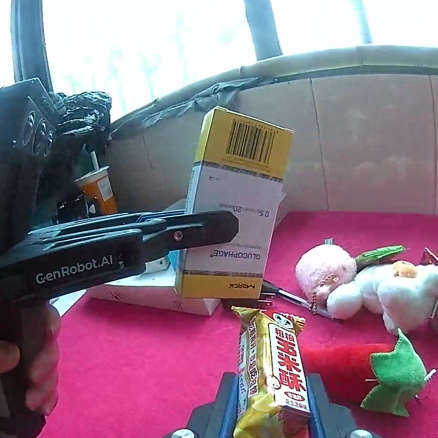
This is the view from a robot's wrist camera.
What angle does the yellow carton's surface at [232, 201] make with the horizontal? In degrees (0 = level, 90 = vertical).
83°
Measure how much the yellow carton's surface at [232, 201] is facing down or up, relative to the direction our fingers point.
10° down
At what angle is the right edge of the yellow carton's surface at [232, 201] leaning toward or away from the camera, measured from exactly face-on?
19° away
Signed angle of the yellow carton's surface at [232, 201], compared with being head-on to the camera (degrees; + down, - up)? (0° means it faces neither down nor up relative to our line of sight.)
4
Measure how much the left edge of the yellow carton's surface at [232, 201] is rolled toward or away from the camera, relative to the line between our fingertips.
26° toward
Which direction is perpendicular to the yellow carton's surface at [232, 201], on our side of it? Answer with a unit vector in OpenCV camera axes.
[0.28, 0.11, -0.95]
